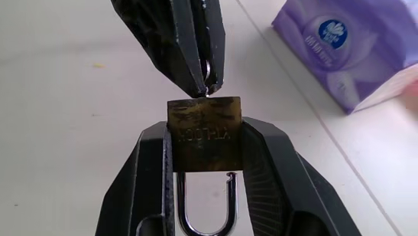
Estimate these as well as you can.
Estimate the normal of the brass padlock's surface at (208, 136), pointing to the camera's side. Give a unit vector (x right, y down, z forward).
x=0.07, y=-0.07, z=-1.00
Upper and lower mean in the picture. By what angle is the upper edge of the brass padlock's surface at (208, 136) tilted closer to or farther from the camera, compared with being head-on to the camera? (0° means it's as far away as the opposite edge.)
farther by 1 deg
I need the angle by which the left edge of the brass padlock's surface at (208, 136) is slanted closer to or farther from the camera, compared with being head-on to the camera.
closer by 4 deg
